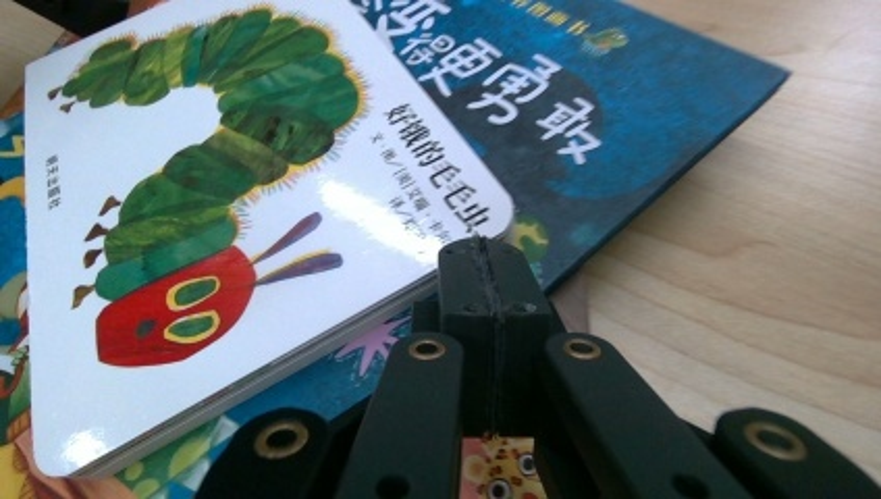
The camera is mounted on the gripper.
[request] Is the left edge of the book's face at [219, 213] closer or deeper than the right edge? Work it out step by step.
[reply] Normal (right, down, forward): [-0.16, -0.47, -0.87]
Result: deeper
